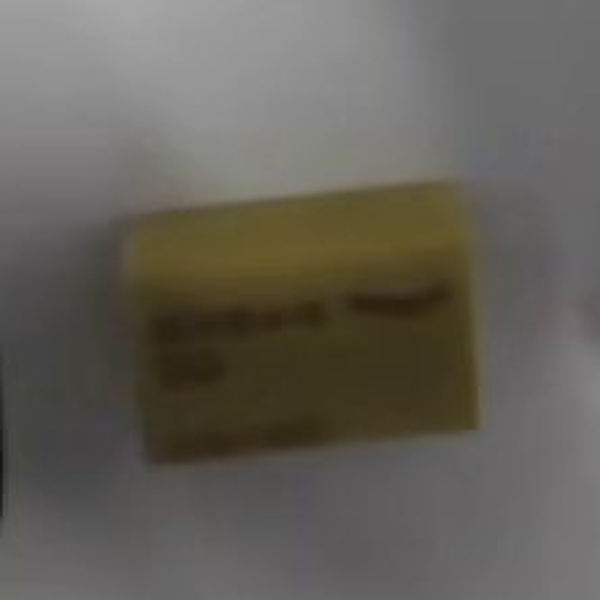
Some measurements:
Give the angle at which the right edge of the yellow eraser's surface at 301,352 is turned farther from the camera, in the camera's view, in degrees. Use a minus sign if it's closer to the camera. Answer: 6
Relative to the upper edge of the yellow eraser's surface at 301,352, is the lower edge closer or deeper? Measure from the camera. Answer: Deeper
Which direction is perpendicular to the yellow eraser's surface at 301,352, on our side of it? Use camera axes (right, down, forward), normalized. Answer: x=0.10, y=0.47, z=-0.88
